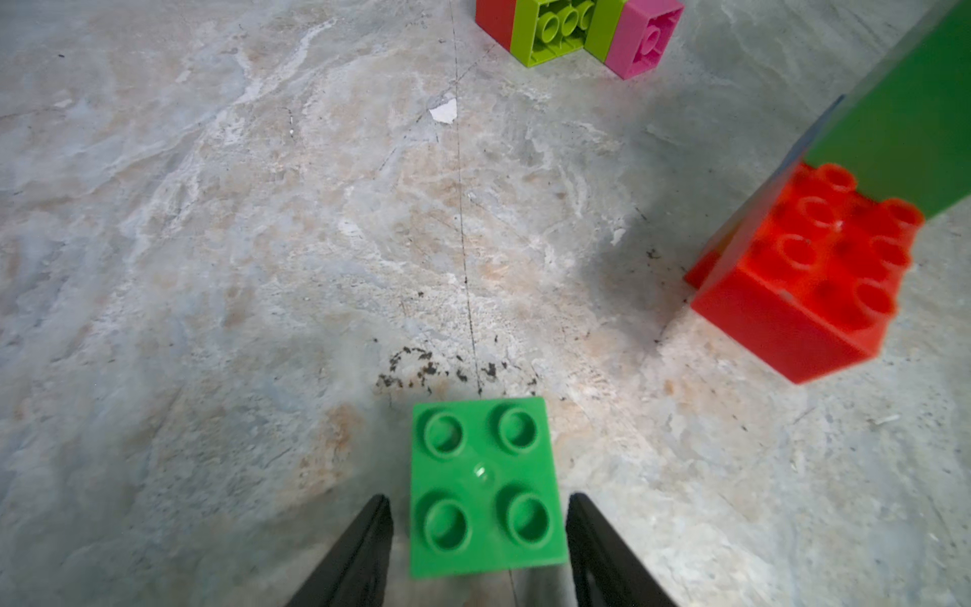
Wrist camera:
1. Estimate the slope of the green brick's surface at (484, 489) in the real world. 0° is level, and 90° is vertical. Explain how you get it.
Normal (right, down, forward): (0.06, -0.40, -0.91)
Up: (0.08, -0.49, -0.87)
Result: 6 deg
